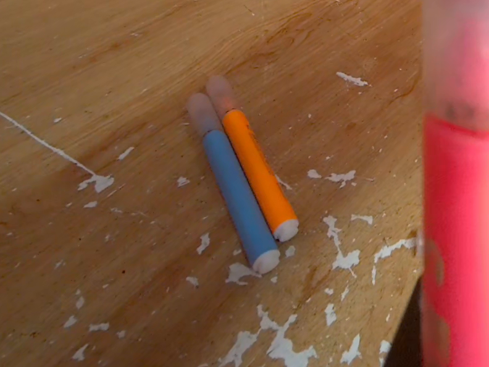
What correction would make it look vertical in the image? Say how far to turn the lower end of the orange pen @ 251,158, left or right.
Turn it left by 26°
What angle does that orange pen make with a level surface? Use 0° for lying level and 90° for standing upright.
1°
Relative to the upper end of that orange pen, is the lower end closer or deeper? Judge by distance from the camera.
Closer
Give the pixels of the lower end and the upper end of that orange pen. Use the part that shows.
290,238 and 212,77
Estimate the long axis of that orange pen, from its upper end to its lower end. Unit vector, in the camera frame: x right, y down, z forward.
(0.38, 0.76, -0.53)
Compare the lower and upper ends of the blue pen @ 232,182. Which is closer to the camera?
Lower
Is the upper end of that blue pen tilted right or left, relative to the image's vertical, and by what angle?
Left by 23°
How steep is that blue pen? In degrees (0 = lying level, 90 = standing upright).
0°
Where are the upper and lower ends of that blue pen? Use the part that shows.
194,94 and 269,270
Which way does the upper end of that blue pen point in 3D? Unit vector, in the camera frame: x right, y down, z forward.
(-0.37, -0.77, 0.53)
